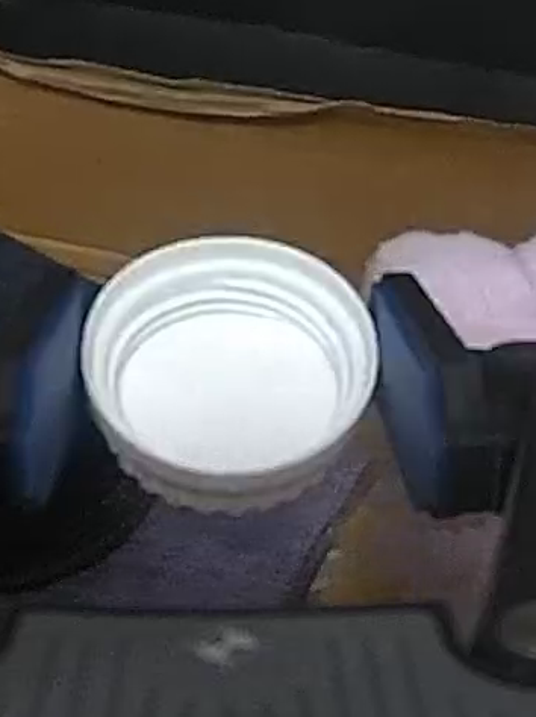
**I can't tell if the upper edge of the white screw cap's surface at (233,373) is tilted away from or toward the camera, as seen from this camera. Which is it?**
away

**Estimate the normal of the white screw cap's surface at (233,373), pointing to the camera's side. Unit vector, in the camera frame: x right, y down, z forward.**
[0.01, -0.38, -0.92]

